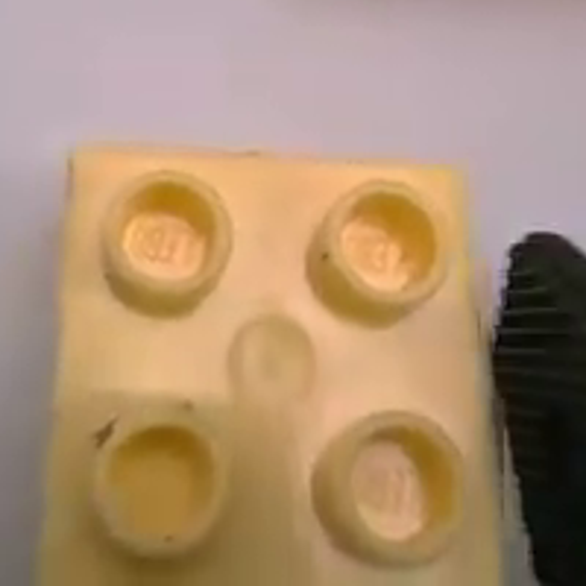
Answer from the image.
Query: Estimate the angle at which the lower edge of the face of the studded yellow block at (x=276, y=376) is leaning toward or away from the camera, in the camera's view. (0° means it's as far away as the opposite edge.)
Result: Toward the camera by 8 deg.
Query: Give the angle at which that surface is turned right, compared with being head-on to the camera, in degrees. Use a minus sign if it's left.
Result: 9
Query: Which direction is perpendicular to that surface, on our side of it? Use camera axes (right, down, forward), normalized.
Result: x=0.17, y=-0.21, z=-0.96
